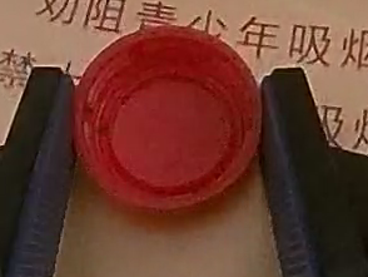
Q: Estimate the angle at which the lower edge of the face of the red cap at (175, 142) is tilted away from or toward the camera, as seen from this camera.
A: Toward by 8 degrees
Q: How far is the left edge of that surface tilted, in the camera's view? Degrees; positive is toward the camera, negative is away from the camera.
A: -10
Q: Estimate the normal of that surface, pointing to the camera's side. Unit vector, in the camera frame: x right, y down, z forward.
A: [-0.16, -0.13, -0.98]
